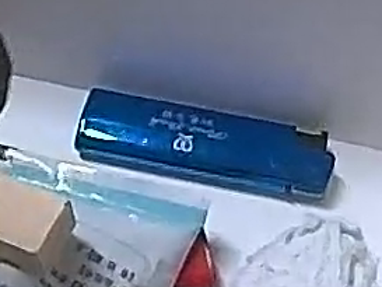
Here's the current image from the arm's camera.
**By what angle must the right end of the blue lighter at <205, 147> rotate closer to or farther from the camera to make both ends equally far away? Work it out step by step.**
Ends: right <333, 173>; left <78, 121>
Axis, left to right (right, down, forward): [0.98, 0.20, -0.10]
Result: turn it farther from the camera by 5°

